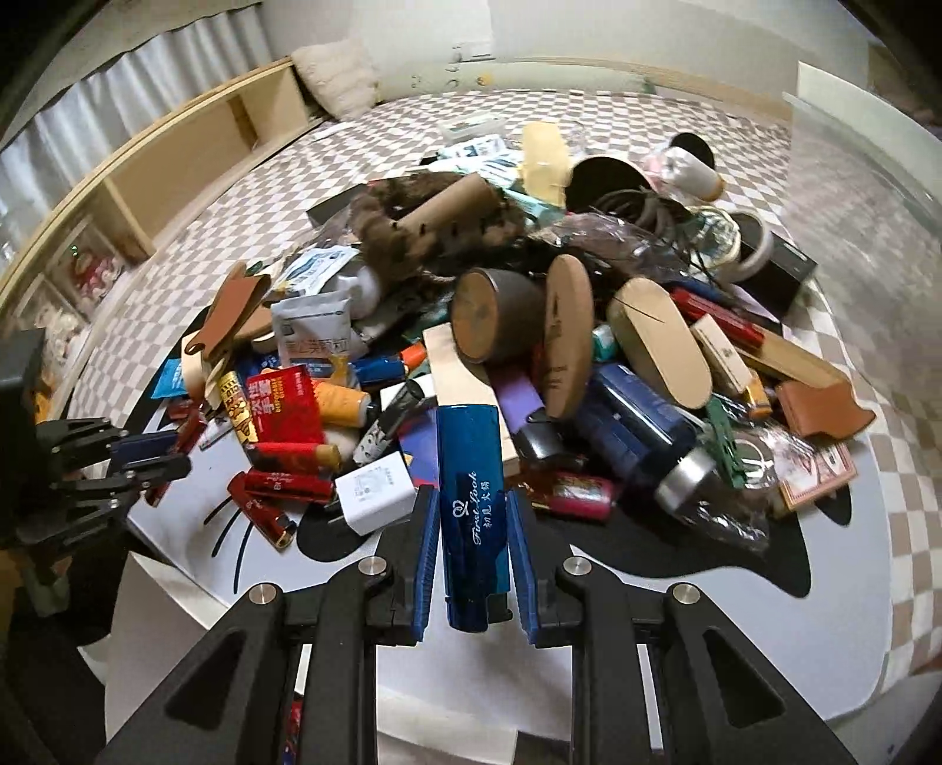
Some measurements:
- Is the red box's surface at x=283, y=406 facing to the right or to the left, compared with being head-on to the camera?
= Left.
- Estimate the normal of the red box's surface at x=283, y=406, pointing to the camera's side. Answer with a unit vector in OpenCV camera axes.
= (-0.16, 0.07, -0.98)
